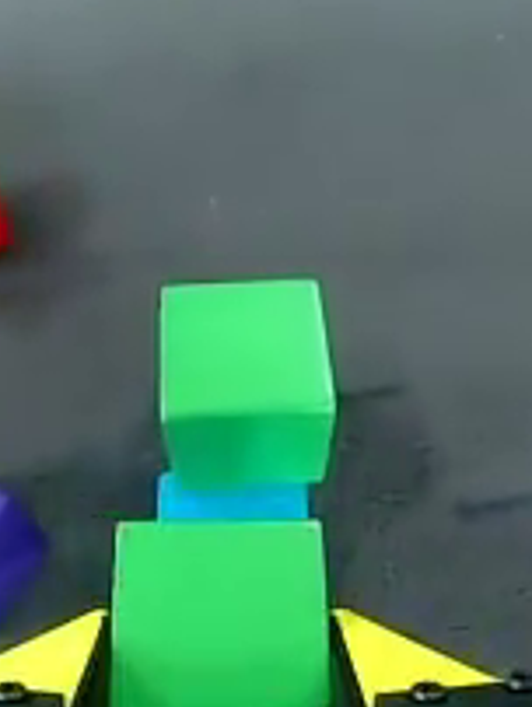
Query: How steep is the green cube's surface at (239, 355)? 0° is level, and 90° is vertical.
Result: 2°
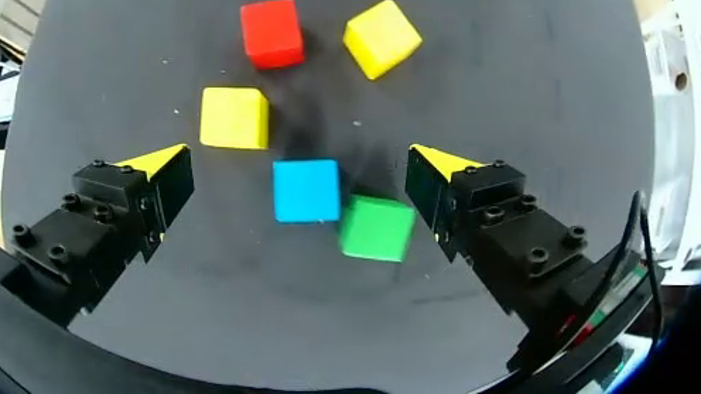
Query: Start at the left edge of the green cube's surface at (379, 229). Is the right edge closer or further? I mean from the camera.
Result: Further
